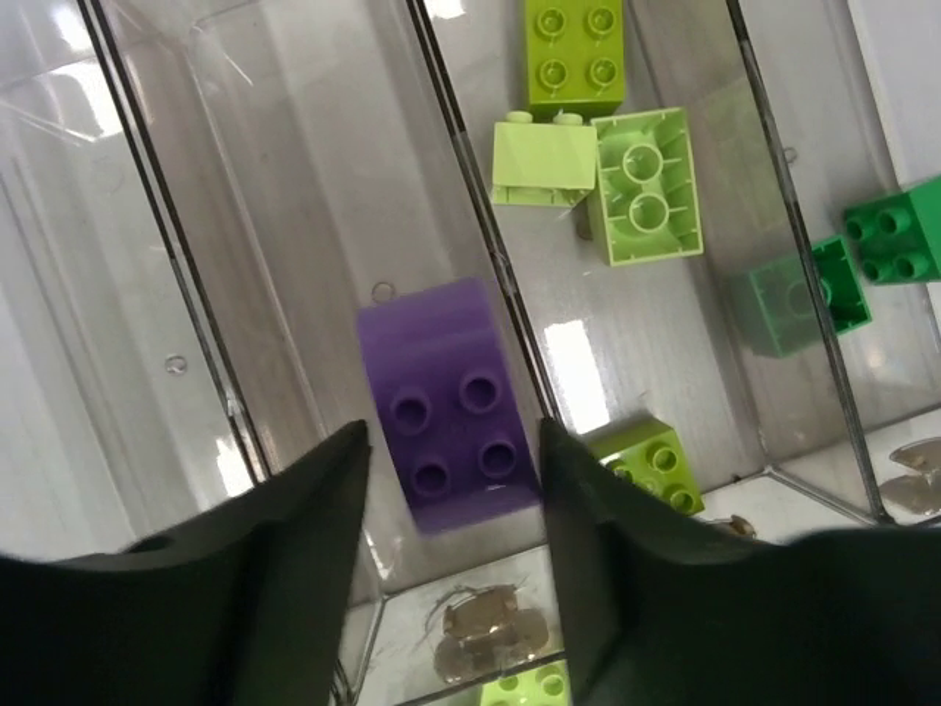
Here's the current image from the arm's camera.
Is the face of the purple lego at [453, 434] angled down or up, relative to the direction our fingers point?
Up.
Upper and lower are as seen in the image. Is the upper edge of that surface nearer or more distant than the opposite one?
Nearer.
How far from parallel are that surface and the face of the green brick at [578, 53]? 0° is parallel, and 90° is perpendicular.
3°.
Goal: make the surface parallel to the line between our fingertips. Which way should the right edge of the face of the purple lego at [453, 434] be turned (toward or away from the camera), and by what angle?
Turn it 2° toward the camera.
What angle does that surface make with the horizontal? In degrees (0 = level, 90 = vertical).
2°.
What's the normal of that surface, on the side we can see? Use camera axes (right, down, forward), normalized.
x=0.03, y=0.09, z=-1.00
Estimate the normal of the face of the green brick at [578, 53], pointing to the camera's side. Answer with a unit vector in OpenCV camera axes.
x=-0.01, y=0.07, z=-1.00
